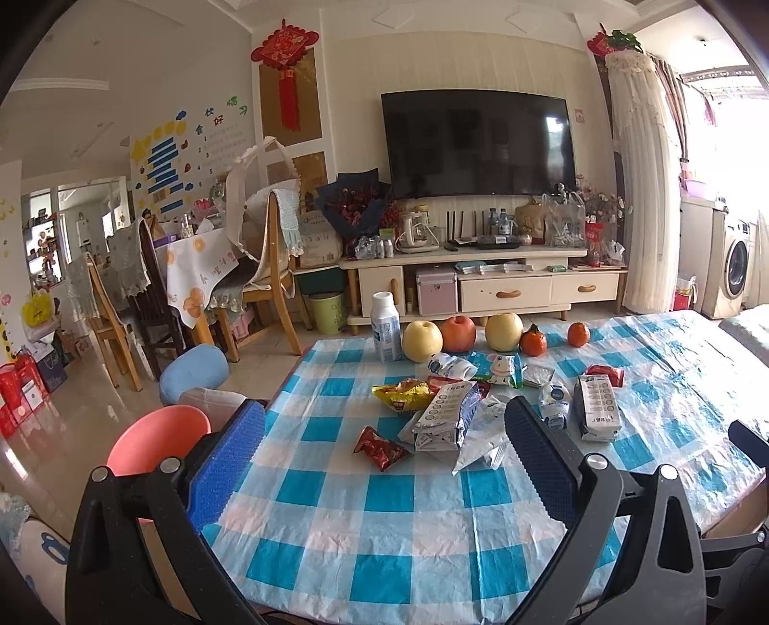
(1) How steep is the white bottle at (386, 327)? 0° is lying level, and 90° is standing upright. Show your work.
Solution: Ends: lower (390, 362); upper (382, 291)
Axis, upper to lower (right, down, forward): (0.10, 0.95, 0.30)
Up: (-0.11, -0.93, -0.36)
Result: 86°.
